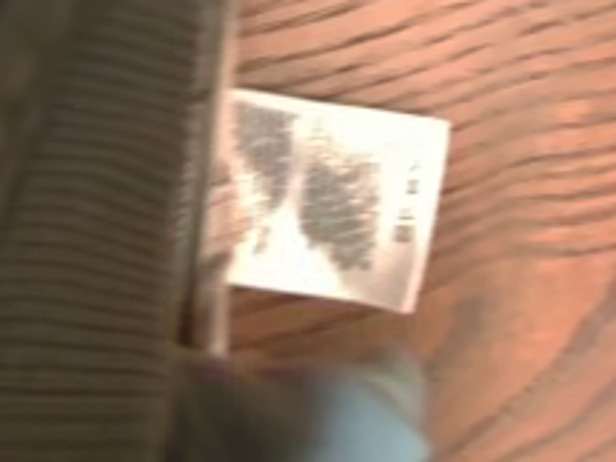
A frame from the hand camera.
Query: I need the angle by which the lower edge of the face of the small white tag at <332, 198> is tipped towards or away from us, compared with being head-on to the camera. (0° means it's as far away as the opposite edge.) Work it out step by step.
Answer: Normal (right, down, forward): [0.13, 0.34, -0.93]
Result: 18 deg away
